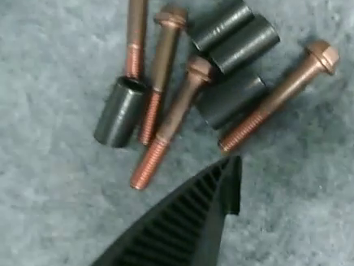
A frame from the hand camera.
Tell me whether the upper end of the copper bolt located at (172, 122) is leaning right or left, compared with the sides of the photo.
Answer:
right
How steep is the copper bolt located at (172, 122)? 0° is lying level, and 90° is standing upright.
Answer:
4 degrees
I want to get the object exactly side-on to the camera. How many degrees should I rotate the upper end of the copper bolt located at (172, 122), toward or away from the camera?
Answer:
turn it 7 degrees away from the camera
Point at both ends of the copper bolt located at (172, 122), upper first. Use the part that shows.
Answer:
(206, 60) and (135, 188)
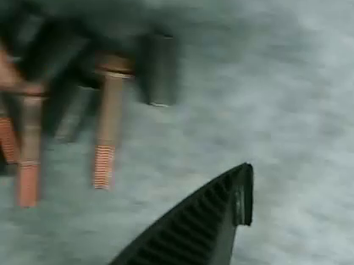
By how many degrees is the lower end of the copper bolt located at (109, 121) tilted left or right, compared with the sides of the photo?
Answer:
7 degrees left
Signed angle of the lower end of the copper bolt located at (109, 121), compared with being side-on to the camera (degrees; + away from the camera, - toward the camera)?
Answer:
23
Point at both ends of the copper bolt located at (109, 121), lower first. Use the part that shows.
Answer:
(100, 188) and (117, 56)
